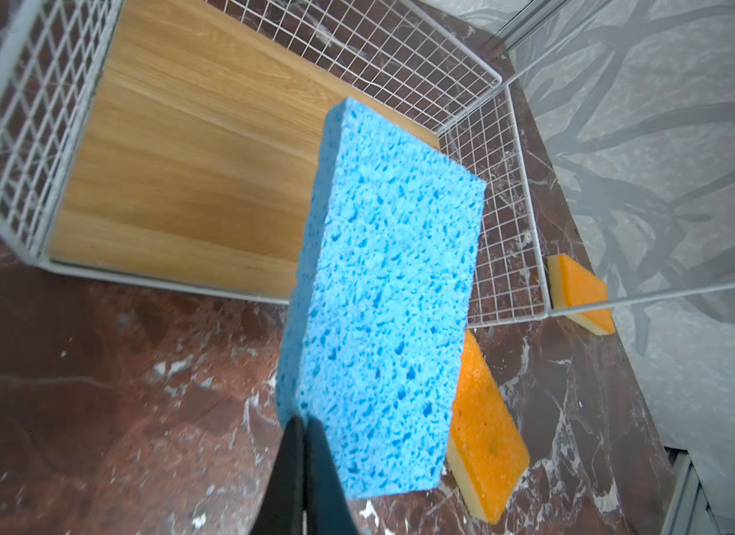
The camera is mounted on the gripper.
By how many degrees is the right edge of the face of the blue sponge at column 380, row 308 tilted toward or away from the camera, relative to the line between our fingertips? Away from the camera by 26°.
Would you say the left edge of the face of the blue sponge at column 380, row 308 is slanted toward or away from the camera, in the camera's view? Toward the camera.
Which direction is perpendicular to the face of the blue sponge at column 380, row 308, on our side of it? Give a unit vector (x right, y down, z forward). x=0.61, y=-0.01, z=-0.79
